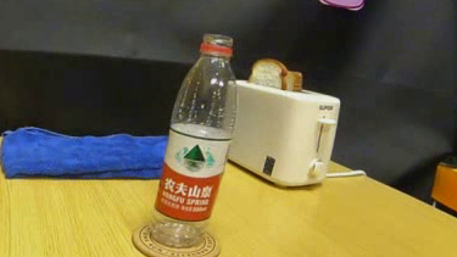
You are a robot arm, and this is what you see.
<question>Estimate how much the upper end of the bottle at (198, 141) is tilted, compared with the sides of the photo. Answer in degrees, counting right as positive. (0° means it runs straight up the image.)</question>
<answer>12</answer>
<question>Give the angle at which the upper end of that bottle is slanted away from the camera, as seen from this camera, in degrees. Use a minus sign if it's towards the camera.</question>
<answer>-9</answer>
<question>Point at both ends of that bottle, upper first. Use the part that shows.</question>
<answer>(215, 34) and (172, 246)</answer>
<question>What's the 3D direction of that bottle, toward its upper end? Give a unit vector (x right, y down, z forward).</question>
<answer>(0.18, -0.98, -0.10)</answer>
